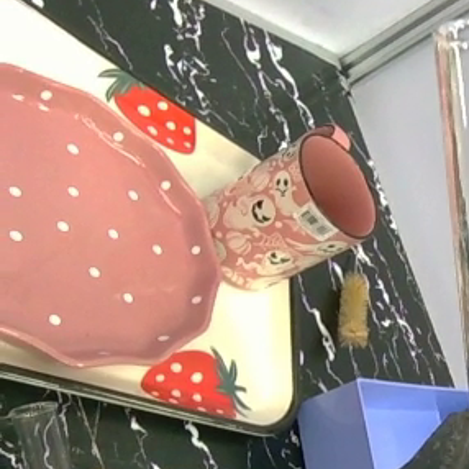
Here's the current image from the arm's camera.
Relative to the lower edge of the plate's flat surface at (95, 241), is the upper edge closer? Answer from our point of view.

No

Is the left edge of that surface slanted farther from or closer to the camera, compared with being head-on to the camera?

Closer to the camera

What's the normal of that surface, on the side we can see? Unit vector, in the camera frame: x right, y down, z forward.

[0.65, -0.41, -0.64]

